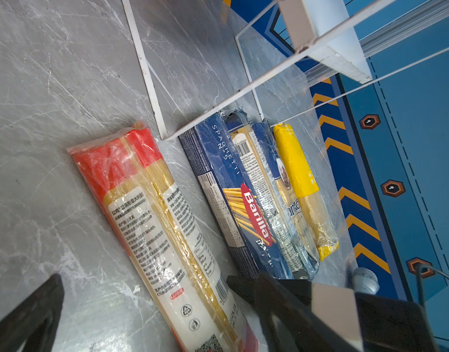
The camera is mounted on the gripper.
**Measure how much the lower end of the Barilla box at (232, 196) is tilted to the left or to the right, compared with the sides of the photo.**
24 degrees right

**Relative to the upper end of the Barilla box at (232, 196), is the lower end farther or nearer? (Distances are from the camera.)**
farther

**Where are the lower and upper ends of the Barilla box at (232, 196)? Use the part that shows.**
(272, 284) and (199, 123)

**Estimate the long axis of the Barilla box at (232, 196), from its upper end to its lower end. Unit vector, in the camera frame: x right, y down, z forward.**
x=0.41, y=0.90, z=0.15

